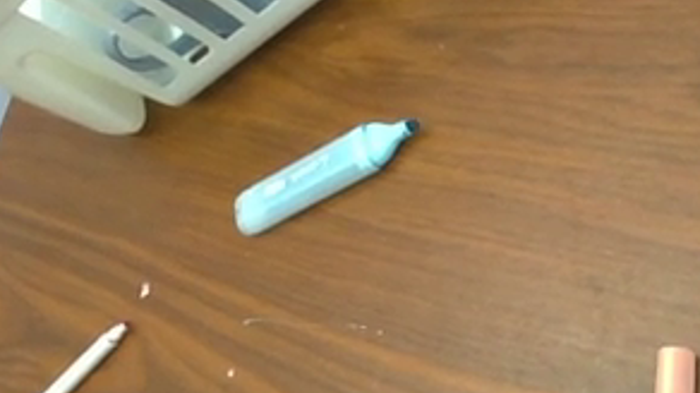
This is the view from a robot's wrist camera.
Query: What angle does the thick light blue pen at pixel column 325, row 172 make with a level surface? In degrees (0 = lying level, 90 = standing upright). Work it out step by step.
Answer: Ends: right column 417, row 122; left column 235, row 220
Axis, left to right (right, down, forward): [0.81, -0.41, -0.41]
Up: [-0.57, -0.37, -0.73]
Result: 0 degrees
